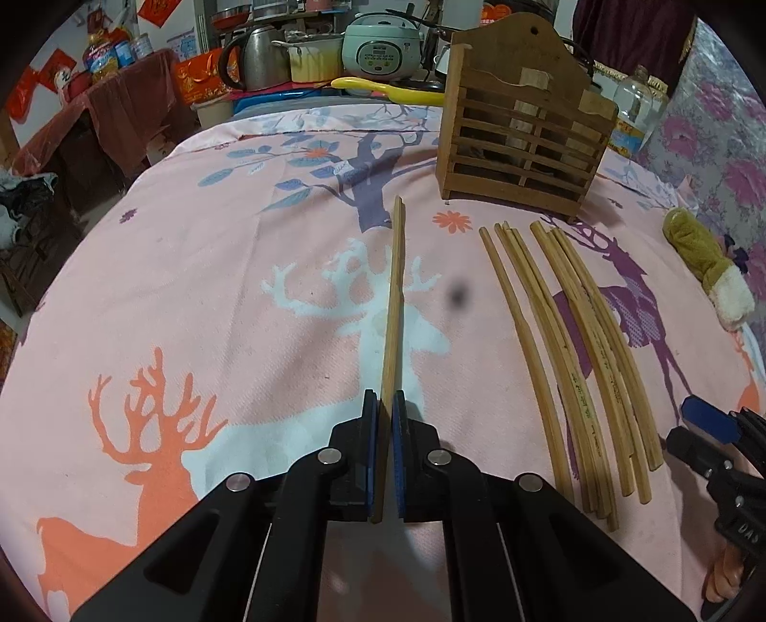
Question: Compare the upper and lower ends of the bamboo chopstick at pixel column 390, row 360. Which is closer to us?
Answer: Lower.

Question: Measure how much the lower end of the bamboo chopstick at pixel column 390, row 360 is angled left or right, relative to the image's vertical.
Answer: Left by 4°.

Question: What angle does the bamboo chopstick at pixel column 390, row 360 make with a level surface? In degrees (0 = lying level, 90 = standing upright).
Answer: 0°.

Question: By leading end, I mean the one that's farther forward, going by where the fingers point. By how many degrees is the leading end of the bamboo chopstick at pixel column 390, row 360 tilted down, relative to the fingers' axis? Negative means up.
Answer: -40

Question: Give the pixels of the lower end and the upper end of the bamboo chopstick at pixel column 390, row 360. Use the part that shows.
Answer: column 377, row 523 and column 402, row 196

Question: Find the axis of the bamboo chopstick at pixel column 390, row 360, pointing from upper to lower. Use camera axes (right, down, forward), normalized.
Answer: x=-0.08, y=0.79, z=-0.61

